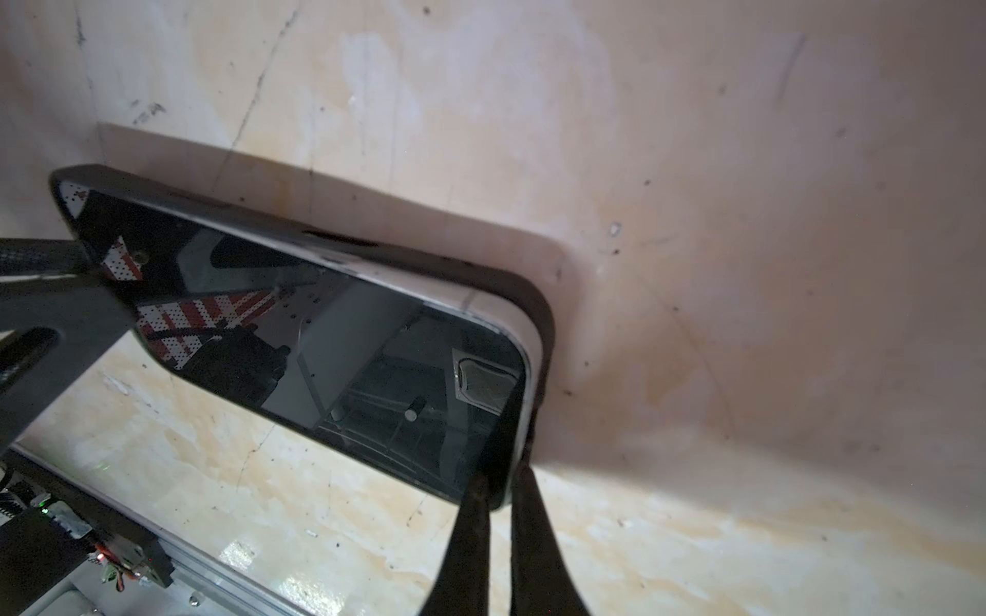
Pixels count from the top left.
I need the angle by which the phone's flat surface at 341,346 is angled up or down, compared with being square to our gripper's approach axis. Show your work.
Normal (right, down, forward): [-0.31, 0.48, -0.82]
Fingers: [0.00, -0.47, 0.88]
Result: down by 3°
